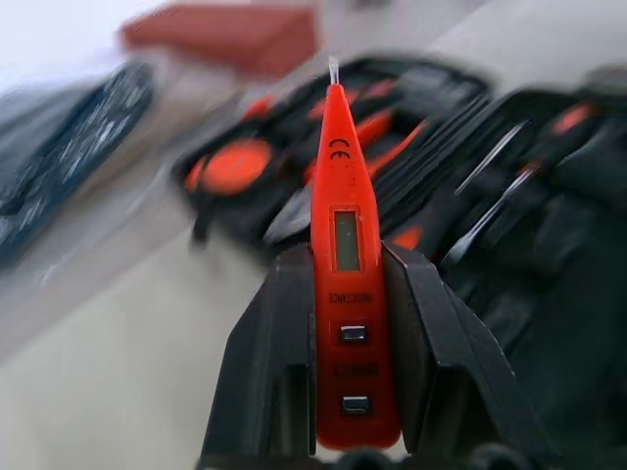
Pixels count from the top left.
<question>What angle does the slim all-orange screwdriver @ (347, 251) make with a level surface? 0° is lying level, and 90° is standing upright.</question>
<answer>14 degrees</answer>
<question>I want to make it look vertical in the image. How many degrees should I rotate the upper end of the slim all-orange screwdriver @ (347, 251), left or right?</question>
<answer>turn it right by 4 degrees</answer>
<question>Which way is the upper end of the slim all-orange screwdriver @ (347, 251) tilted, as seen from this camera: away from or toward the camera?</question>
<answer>away</answer>
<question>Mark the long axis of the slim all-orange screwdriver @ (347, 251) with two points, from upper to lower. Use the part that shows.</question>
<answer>(332, 62) and (362, 448)</answer>
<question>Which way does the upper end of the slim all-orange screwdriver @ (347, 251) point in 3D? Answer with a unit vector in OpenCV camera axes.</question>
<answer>x=-0.03, y=-0.89, z=0.46</answer>
